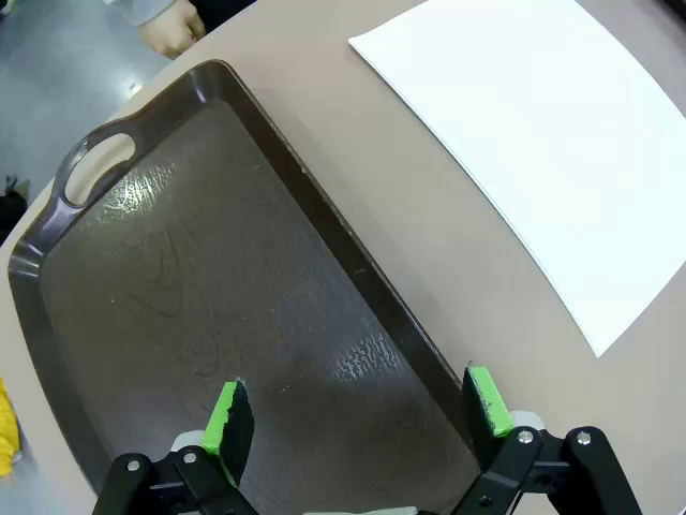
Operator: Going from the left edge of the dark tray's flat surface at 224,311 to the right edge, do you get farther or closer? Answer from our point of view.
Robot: Closer
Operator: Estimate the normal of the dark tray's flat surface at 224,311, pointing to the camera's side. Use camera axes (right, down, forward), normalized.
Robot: [-0.15, -0.15, -0.98]
